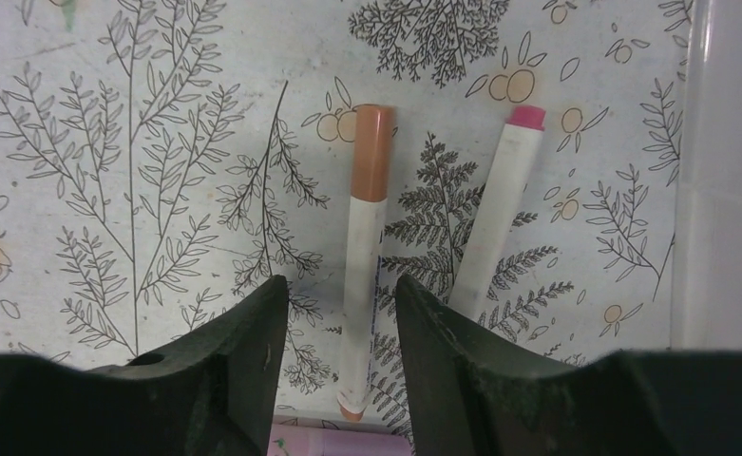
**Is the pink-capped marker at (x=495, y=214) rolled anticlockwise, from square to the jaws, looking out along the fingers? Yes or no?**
No

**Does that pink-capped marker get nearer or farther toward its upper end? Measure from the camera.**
Nearer

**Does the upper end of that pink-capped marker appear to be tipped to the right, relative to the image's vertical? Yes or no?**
Yes

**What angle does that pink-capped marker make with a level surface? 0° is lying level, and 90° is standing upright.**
3°

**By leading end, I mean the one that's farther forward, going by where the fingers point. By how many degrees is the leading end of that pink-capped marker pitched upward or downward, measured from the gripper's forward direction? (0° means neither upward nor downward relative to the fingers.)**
61° upward

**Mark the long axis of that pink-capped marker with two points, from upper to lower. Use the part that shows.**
(x=532, y=105) and (x=460, y=315)

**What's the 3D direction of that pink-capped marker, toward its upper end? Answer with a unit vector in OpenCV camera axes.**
(0.22, -0.92, -0.32)

